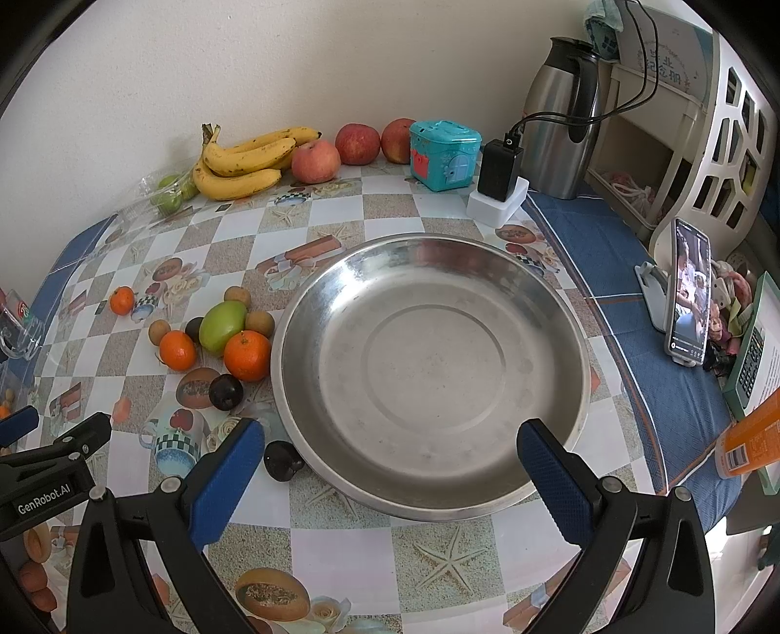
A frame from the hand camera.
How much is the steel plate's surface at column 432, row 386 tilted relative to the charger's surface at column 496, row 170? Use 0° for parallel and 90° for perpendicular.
89 degrees
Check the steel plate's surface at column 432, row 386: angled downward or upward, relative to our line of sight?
upward
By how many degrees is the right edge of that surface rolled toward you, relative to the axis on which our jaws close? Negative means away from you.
1
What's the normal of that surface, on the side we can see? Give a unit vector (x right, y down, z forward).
x=-0.01, y=-0.60, z=-0.80
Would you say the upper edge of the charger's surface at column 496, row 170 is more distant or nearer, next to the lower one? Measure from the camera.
nearer
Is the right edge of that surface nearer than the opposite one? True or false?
true
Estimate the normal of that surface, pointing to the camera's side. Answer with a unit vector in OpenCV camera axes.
x=-0.58, y=0.67, z=-0.47
